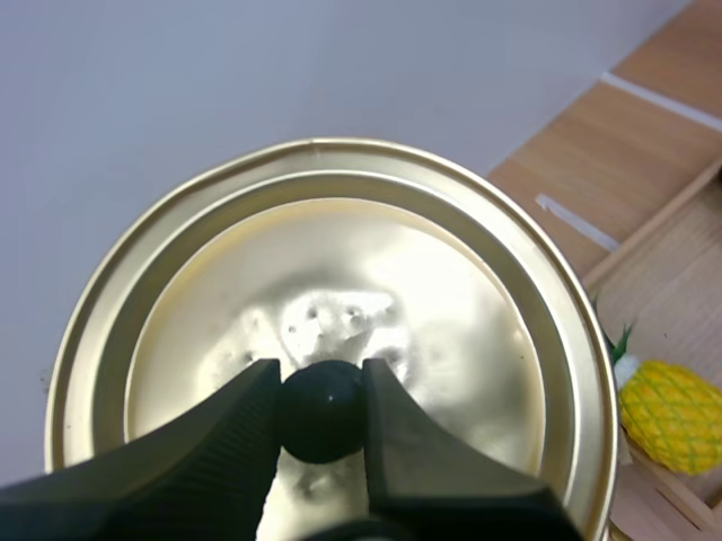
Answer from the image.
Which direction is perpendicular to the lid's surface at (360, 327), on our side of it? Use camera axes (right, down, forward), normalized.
x=-0.07, y=-0.20, z=-0.98

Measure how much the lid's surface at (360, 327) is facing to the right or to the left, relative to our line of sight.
4 deg left.

